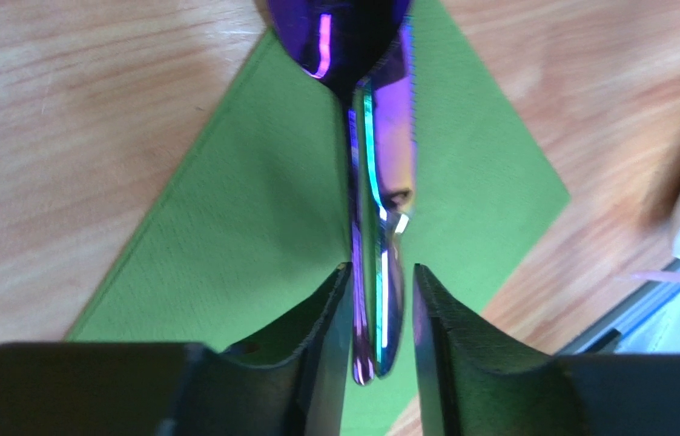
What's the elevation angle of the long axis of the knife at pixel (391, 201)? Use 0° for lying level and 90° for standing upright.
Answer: 2°
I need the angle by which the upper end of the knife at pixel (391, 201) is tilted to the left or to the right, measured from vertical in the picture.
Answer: 1° to the right
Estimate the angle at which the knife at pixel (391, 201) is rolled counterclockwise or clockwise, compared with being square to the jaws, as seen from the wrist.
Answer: 0°
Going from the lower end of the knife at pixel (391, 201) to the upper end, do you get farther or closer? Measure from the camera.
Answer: closer
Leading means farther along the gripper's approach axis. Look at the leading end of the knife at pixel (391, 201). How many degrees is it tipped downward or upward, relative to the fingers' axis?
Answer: 72° upward
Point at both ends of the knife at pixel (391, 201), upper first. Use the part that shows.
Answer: (394, 17) and (387, 377)
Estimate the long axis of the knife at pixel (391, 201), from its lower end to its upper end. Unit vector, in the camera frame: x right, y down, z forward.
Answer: [-0.05, -0.85, -0.52]
